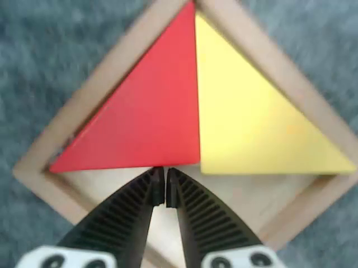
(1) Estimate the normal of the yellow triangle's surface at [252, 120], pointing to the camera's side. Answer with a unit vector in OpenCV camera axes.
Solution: (-0.04, 0.19, -0.98)
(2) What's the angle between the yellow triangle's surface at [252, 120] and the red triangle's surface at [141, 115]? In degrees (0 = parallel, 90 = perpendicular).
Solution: 2°
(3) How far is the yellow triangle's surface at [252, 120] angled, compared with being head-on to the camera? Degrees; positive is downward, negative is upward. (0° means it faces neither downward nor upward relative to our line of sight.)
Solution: 8
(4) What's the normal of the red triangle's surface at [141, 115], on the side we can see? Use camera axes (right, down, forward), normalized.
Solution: (0.00, 0.19, -0.98)
